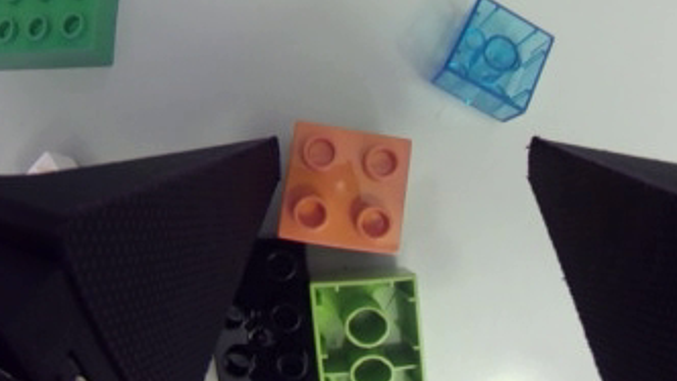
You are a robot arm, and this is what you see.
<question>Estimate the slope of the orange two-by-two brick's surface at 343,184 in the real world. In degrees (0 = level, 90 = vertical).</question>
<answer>4°.</answer>
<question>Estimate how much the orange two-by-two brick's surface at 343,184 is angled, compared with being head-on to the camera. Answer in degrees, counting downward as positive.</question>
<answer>-4</answer>
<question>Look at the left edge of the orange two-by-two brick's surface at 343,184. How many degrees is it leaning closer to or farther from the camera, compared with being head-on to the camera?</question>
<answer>0°.</answer>
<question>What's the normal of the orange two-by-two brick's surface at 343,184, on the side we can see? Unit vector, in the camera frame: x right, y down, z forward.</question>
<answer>[0.00, -0.05, -1.00]</answer>
